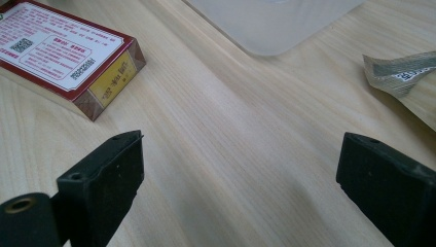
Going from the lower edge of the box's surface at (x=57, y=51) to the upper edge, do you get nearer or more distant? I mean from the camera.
more distant
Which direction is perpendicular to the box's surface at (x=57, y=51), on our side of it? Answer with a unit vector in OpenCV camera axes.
(-0.03, -0.49, -0.87)
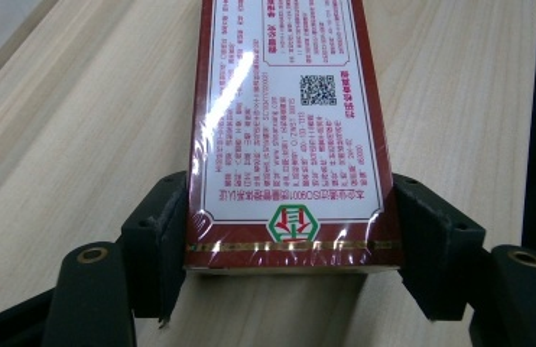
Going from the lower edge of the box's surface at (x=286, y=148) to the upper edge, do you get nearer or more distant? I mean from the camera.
more distant
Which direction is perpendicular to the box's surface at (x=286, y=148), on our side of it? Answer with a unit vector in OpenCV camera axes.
(0.04, -0.34, -0.94)
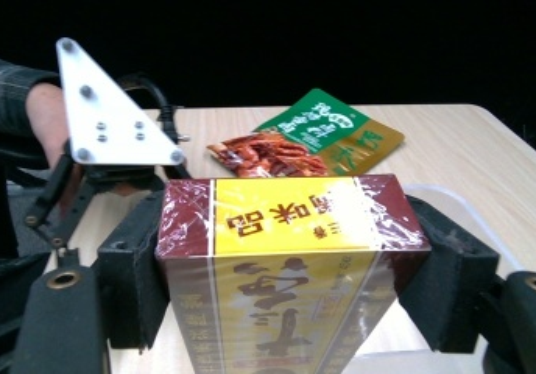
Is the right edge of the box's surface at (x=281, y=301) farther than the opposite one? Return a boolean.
true
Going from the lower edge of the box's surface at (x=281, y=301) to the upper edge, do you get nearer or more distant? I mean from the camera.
nearer
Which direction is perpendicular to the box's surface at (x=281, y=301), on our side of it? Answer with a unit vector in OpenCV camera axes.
(0.10, 0.69, -0.72)
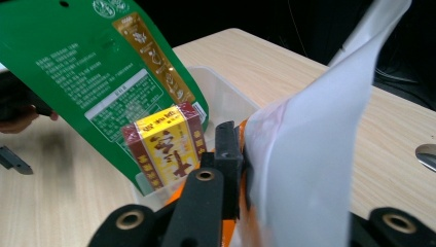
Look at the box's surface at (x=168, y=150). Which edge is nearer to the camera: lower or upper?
upper
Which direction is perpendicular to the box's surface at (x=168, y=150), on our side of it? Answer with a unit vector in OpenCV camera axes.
(0.48, 0.55, -0.68)
